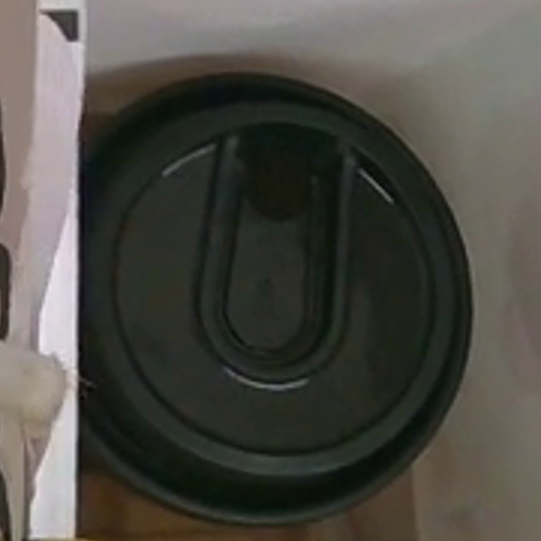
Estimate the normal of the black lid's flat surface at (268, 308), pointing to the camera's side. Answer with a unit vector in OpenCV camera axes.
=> (0.33, -0.08, -0.94)
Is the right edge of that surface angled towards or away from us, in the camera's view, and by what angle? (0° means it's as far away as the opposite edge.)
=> Away from us by 19 degrees.
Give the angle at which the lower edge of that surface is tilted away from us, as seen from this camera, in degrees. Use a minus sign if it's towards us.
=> -3
